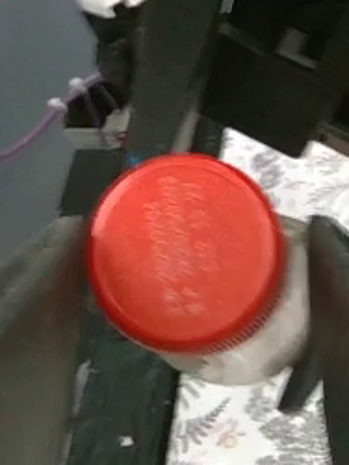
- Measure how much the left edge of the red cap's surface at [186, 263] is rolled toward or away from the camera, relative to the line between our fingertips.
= Away from the camera by 10°
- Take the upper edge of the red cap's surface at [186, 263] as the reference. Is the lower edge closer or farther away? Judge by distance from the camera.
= Closer
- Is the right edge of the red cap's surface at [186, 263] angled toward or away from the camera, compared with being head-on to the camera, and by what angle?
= Toward the camera by 12°
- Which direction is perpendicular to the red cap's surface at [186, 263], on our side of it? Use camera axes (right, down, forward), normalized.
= [-0.22, -0.27, -0.94]
